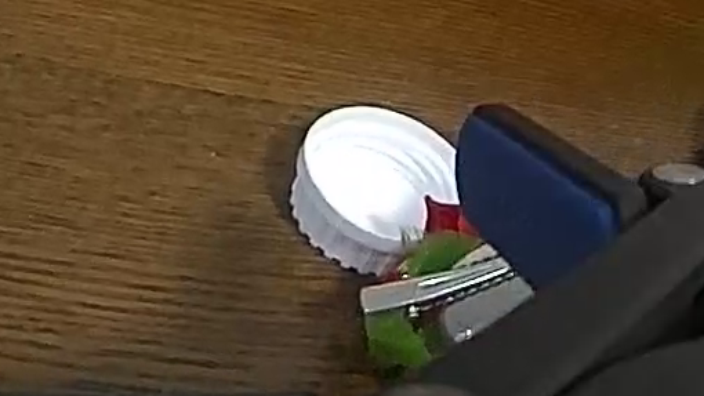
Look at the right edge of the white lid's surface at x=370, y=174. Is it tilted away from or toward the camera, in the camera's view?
Away.
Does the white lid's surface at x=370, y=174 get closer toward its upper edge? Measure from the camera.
No.
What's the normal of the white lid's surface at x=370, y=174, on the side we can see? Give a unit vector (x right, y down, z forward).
[0.34, -0.64, -0.69]
